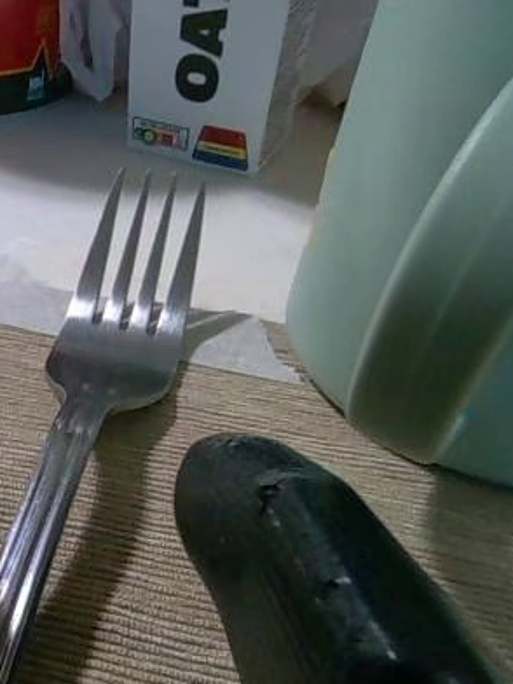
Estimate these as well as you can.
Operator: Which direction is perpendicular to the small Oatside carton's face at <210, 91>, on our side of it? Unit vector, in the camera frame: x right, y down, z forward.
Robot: [-0.34, 0.56, -0.76]
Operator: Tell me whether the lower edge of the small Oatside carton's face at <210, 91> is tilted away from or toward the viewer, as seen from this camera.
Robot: away from the viewer
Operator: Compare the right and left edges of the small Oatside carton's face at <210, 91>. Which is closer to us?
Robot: the right edge
